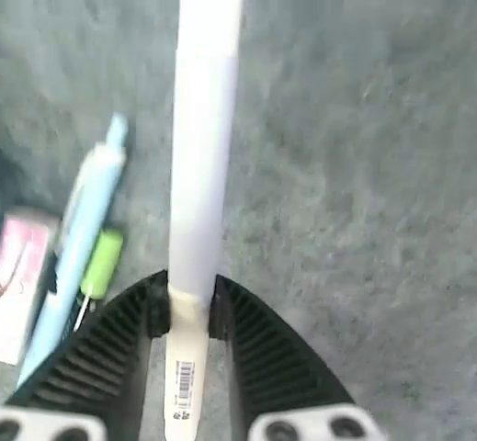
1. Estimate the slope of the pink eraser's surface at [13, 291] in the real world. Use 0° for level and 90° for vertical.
1°
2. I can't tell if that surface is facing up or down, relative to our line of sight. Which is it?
Down
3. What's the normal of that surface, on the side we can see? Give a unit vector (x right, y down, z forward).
x=0.06, y=0.28, z=-0.96
